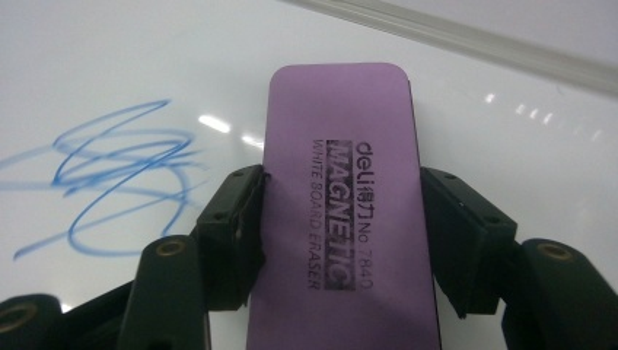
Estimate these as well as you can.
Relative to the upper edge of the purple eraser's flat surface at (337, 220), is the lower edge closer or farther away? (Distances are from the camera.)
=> Closer.
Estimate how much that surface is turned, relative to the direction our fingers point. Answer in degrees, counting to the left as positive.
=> 6
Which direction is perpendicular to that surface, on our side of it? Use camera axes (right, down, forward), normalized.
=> (-0.07, -0.33, -0.94)
